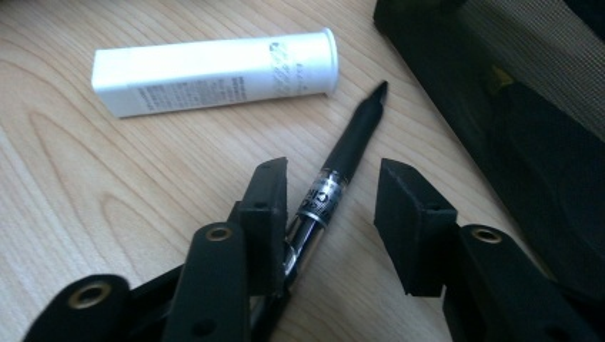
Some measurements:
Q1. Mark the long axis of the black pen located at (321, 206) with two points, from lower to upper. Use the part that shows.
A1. (254, 340) and (382, 80)

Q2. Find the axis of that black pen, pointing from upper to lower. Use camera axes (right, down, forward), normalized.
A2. (-0.44, 0.81, -0.38)

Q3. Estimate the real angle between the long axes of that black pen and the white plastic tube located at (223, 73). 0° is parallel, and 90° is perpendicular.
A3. 55 deg

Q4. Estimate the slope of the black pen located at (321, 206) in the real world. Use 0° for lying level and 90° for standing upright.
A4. 4 deg

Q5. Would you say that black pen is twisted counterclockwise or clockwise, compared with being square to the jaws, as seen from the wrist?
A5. clockwise

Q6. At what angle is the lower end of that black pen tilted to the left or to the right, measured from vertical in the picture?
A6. 26 deg to the left

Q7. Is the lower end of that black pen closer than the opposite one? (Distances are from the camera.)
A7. yes

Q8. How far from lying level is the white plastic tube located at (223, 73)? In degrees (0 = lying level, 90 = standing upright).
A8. 4 deg

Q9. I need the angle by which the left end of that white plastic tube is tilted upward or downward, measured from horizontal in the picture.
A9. 6 deg downward

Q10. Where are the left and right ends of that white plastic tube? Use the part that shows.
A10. (92, 86) and (337, 62)

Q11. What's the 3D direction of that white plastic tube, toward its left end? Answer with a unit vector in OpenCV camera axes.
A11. (-0.99, 0.13, -0.10)

